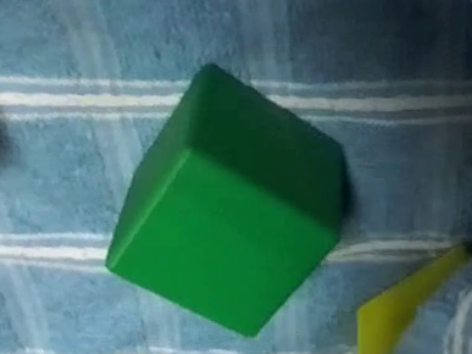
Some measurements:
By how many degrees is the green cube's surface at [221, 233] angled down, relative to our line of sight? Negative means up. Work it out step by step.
Normal (right, down, forward): (-0.07, 0.55, -0.83)
Result: 37
